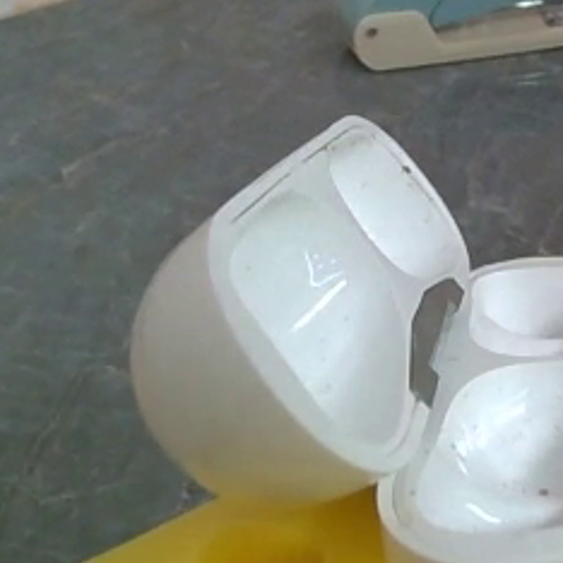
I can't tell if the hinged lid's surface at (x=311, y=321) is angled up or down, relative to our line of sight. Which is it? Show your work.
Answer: Normal (right, down, forward): x=0.69, y=-0.58, z=-0.43
Result: up
